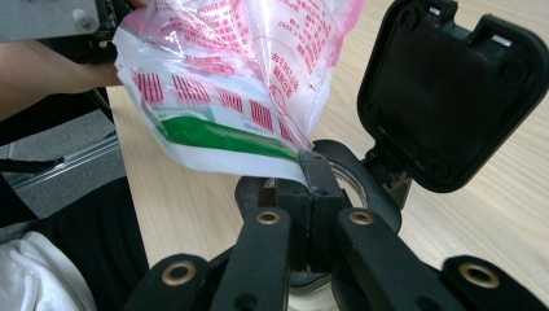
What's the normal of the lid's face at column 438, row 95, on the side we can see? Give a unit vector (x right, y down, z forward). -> (-0.91, 0.25, -0.32)
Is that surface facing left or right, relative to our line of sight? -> Left.
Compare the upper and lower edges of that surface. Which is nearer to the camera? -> Upper.
